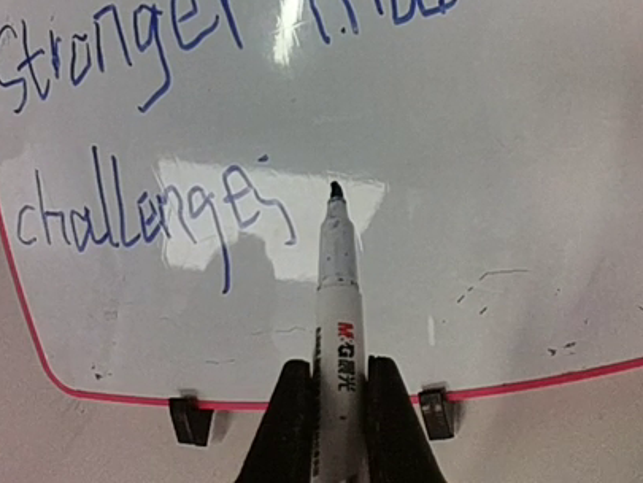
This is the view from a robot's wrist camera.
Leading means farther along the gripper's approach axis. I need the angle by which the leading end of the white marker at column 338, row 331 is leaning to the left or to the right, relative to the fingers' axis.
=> Left by 1°.
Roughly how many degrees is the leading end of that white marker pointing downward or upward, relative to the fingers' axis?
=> Up by 4°.
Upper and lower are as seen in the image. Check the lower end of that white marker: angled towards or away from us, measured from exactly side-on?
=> Towards.
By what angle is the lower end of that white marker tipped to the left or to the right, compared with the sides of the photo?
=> Right by 1°.
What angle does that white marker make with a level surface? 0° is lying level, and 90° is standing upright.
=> 16°.
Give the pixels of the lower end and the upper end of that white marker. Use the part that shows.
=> column 341, row 482 and column 335, row 181
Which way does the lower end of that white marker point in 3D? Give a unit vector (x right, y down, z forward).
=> x=-0.01, y=0.71, z=-0.71
